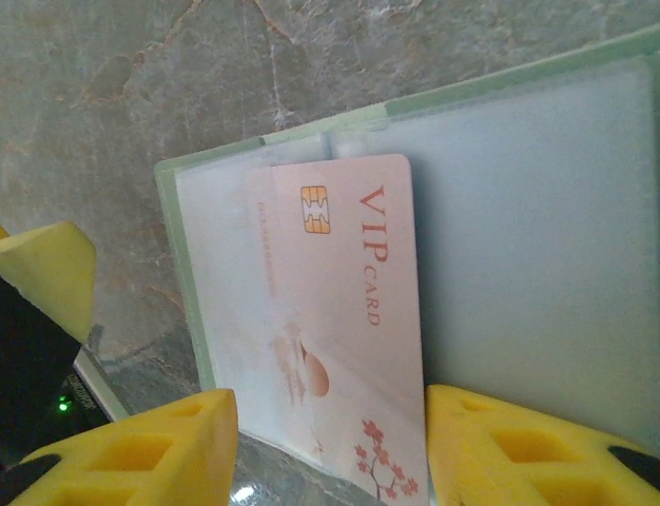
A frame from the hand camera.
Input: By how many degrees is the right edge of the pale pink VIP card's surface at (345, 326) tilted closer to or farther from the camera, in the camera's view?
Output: 47 degrees closer.
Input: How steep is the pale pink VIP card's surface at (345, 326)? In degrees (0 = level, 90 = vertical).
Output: 4 degrees.
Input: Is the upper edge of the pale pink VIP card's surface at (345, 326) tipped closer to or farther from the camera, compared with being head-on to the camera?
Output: Closer.
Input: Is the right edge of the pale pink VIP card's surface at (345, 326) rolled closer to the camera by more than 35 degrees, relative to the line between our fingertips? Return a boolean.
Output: True
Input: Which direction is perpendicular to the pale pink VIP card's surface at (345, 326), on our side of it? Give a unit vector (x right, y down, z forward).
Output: x=-0.71, y=0.23, z=-0.66
